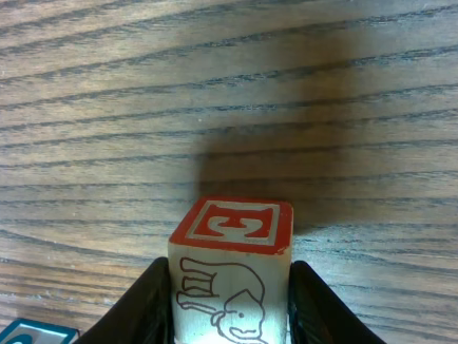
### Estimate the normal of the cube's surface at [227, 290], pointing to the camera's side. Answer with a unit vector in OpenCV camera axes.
(-0.16, 0.24, -0.96)

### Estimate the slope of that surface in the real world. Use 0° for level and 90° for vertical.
8 degrees

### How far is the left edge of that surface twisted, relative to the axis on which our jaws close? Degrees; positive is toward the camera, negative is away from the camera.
-7

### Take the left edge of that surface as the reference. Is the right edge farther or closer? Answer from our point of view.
Closer

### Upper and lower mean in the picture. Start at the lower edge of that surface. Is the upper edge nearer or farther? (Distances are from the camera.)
Nearer

